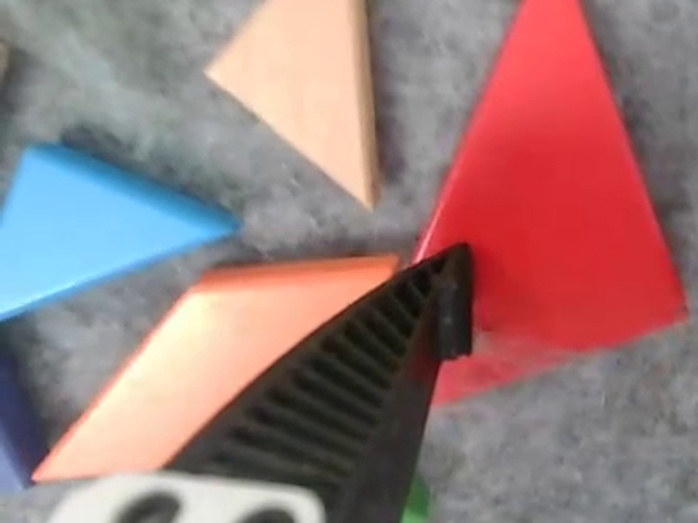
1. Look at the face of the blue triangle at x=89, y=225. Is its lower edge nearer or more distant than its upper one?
more distant
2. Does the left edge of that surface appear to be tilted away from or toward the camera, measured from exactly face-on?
away
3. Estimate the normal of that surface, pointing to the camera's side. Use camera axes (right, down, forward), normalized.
(-0.12, 0.38, -0.92)
